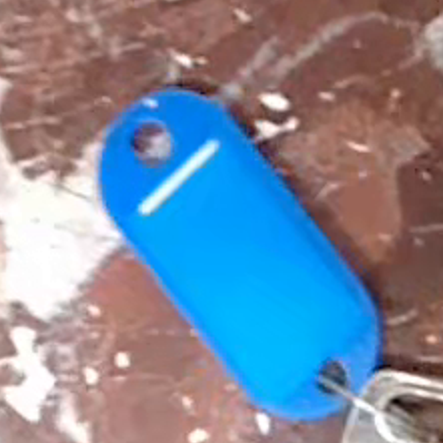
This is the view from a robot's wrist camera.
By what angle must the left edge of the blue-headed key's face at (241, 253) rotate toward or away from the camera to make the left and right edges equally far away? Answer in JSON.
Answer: {"turn": "toward", "degrees": 11}
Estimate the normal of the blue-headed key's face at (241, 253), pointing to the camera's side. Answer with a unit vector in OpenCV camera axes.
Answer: (-0.20, 0.05, -0.98)
